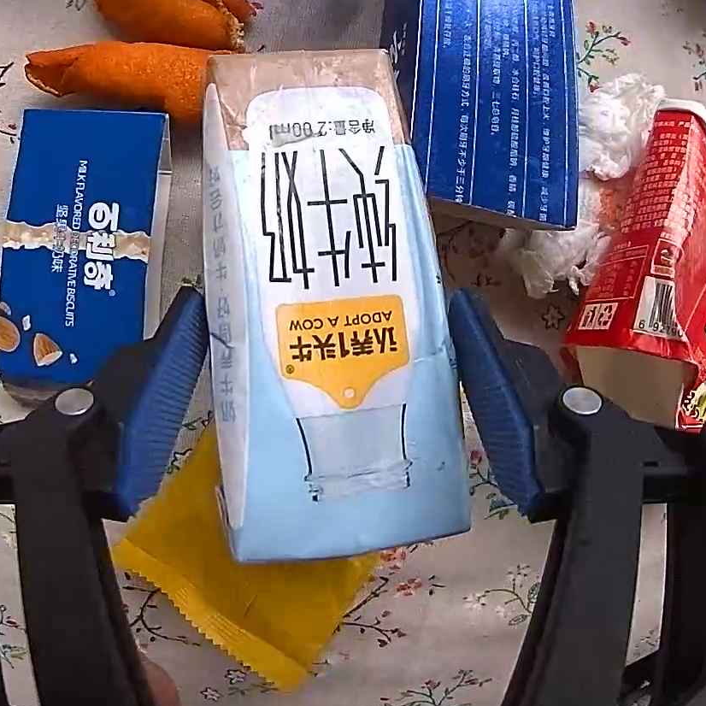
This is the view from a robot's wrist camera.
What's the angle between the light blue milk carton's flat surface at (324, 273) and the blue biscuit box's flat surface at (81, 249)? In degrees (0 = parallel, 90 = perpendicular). 11°
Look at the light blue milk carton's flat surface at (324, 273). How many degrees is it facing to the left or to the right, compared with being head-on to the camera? 3° right
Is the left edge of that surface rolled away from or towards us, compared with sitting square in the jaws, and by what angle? 3° towards
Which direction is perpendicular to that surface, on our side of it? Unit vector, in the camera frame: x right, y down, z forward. (0.11, -0.07, -0.99)
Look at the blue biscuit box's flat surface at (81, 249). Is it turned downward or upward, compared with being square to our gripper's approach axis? Up
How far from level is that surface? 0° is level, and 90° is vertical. 2°
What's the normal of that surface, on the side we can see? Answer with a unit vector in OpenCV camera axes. (0.11, 0.13, -0.99)
